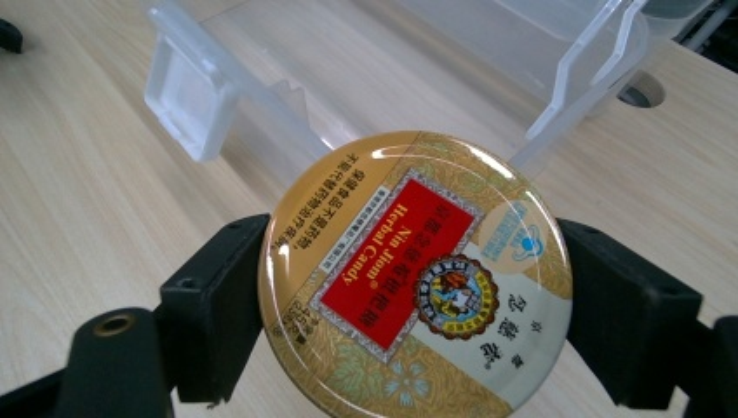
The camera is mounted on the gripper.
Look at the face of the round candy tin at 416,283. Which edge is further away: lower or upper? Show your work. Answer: Normal (right, down, forward): [-0.04, -0.35, -0.94]
Result: Upper
